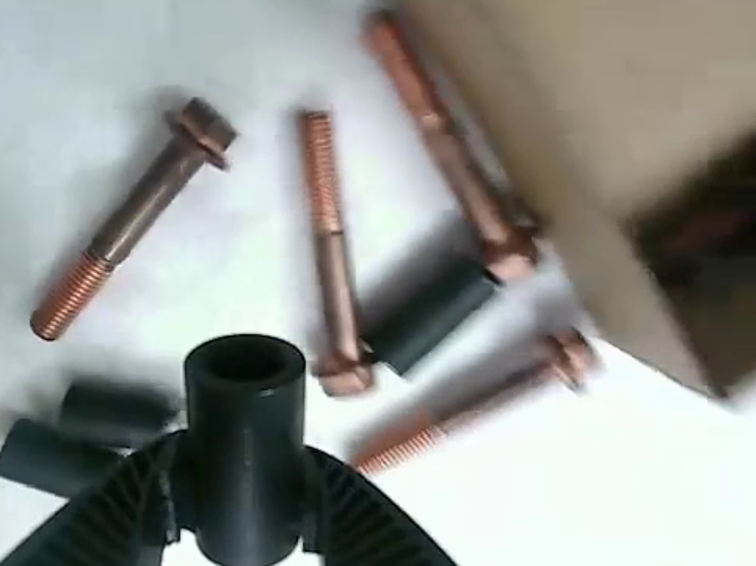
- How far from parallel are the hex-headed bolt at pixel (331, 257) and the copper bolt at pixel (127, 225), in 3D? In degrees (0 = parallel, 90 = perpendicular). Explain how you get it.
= Ends: upper (313, 110); lower (349, 395)
Axis, lower to upper (right, down, forward): (-0.12, -0.98, -0.13)
Other ends: upper (216, 112); lower (38, 336)
Other axis, lower to upper: (0.69, -0.72, -0.10)
Result: 50 degrees
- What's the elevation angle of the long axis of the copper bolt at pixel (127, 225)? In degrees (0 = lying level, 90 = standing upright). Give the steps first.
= Ends: upper (216, 112); lower (38, 336)
Axis, lower to upper (right, down, forward): (0.69, -0.72, -0.10)
Up: (0.18, 0.22, -0.96)
Result: 4 degrees
